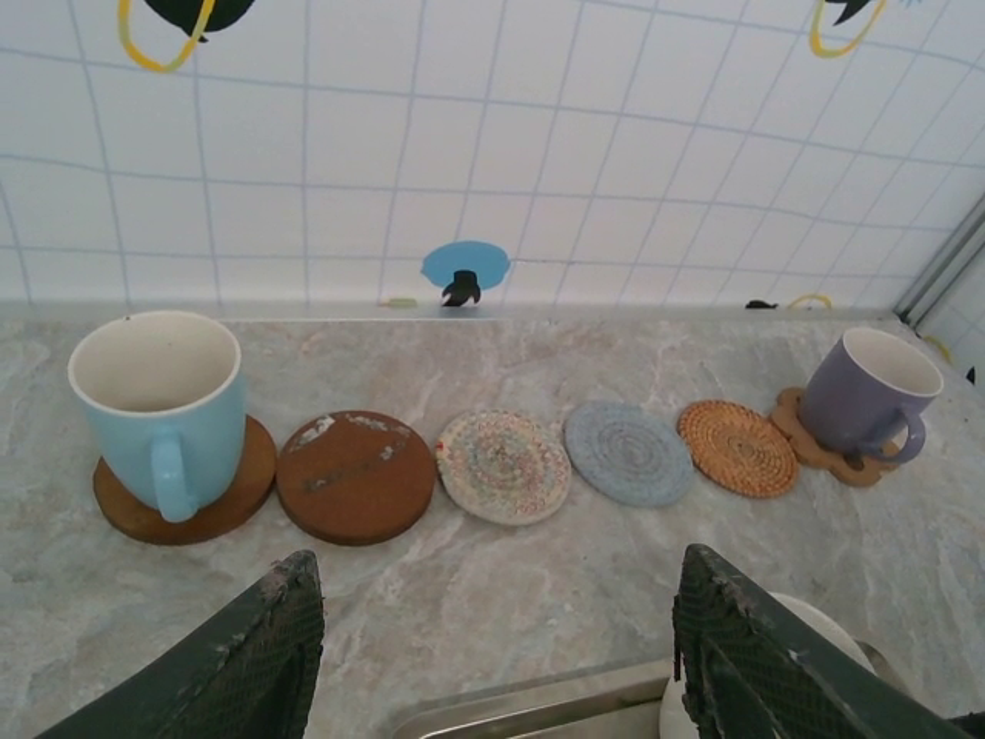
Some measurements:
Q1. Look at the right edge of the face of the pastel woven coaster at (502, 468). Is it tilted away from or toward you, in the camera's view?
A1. away

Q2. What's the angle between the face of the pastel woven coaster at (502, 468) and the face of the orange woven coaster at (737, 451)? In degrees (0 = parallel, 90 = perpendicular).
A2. 1 degree

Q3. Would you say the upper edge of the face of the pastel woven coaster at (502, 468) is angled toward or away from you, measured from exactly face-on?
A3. away

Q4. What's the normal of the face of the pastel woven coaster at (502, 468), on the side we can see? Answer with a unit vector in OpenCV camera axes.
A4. x=0.21, y=-0.72, z=-0.66

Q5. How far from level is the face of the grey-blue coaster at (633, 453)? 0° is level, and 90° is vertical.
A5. 1 degree

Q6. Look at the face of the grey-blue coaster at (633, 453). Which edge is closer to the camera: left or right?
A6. left

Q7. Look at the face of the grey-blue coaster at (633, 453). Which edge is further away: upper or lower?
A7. upper

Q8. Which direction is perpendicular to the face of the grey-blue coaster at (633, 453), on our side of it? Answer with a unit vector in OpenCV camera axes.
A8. x=0.19, y=-0.72, z=-0.67

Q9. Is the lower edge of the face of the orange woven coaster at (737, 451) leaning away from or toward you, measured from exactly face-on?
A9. toward

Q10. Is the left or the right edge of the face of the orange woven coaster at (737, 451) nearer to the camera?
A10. left

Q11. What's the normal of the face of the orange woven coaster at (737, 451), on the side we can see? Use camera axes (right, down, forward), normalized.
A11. x=0.20, y=-0.72, z=-0.67

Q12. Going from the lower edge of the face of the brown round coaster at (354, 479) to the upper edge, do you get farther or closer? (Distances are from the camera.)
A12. farther

